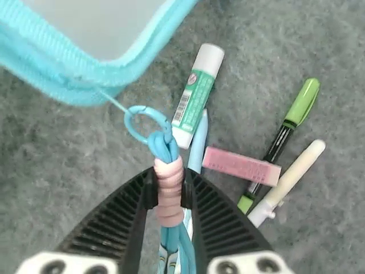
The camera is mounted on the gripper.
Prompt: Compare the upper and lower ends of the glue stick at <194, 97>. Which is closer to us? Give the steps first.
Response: Ends: upper <214, 44>; lower <176, 145>
Axis, lower to upper (right, down, forward): [0.35, -0.93, 0.08]
Result: lower

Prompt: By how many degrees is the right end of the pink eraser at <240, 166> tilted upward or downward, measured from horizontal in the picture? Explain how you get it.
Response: Ends: right <278, 178>; left <204, 155>
Result: 17 degrees down

